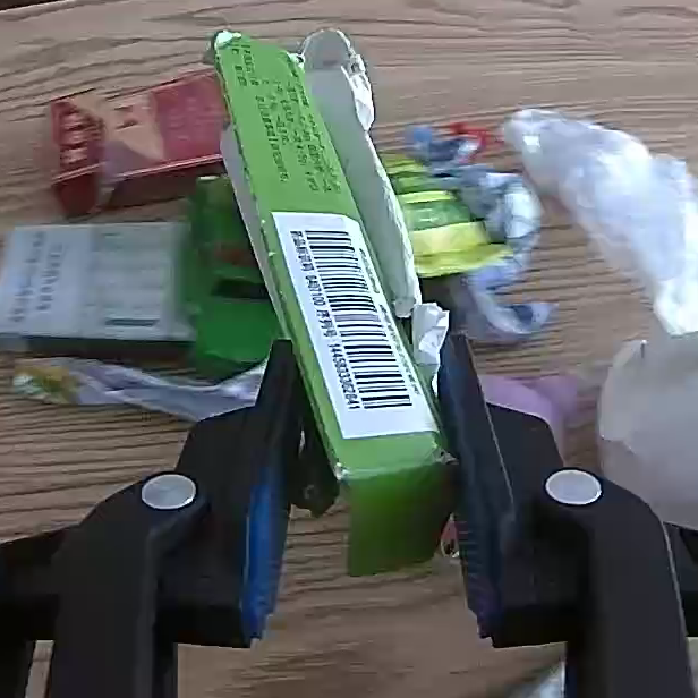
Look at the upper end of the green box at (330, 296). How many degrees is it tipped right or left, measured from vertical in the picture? left by 18°
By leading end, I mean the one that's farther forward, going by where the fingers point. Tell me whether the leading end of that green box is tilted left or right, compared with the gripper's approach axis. left
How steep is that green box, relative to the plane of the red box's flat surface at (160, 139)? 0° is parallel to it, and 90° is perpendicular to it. 3°
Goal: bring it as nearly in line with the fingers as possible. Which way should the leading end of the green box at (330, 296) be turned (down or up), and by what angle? turn it down by 33°
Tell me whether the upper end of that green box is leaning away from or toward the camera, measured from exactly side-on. away
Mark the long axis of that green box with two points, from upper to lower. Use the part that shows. (245, 27) and (422, 561)
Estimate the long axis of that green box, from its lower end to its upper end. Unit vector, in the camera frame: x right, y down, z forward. (-0.28, -0.84, 0.46)
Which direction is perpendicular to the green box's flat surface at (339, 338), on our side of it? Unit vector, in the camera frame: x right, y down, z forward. (0.14, -0.53, -0.84)
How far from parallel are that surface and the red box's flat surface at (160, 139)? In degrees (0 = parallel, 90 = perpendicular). 6°
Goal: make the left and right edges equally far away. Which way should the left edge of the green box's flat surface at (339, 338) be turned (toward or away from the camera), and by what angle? turn it away from the camera by 9°
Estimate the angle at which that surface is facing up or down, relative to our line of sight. up by 33°
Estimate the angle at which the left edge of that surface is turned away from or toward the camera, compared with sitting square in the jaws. toward by 8°
